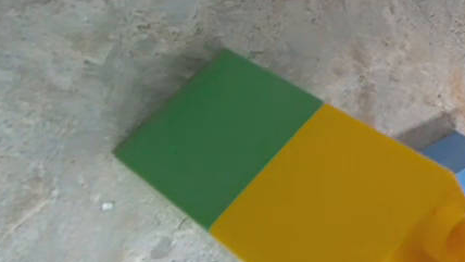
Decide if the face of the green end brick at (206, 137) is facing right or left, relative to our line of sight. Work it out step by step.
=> Normal (right, down, forward): [-0.52, -0.57, -0.64]
Result: Left
